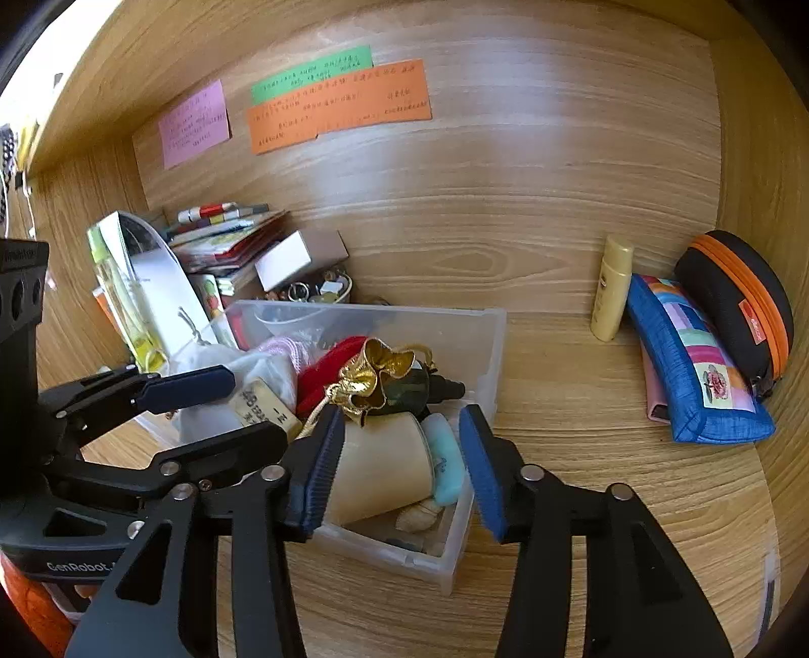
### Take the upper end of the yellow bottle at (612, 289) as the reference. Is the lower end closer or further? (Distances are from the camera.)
further

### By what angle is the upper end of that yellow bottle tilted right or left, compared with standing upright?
1° left

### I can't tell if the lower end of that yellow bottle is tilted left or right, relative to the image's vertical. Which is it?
left

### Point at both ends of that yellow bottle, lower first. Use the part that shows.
(601, 341) and (620, 236)

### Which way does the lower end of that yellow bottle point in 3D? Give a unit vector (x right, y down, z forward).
x=0.16, y=0.81, z=0.56

